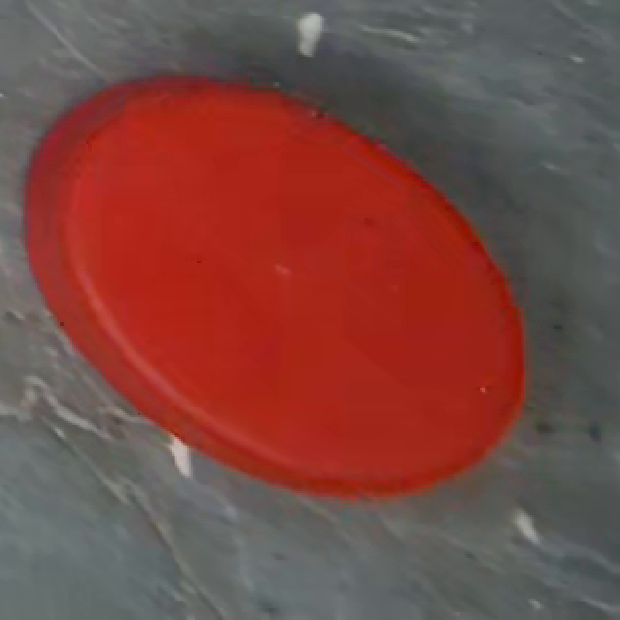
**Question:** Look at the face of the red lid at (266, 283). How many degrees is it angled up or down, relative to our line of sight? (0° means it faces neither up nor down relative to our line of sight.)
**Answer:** Down by 3 deg

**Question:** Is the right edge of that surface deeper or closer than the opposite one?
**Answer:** Deeper

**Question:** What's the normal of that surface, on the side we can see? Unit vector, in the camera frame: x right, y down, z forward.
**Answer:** [0.18, 0.06, -0.98]

